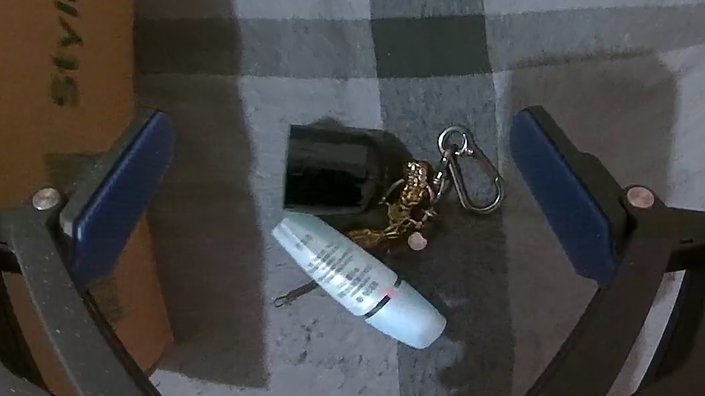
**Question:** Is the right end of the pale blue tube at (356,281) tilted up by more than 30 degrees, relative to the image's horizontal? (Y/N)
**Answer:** N

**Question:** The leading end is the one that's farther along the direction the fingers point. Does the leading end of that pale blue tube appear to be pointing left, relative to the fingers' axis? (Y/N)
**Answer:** Y

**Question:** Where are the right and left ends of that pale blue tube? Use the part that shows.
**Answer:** (436,340) and (282,215)

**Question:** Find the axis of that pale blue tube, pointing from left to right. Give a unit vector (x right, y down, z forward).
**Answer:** (0.74, 0.68, -0.02)

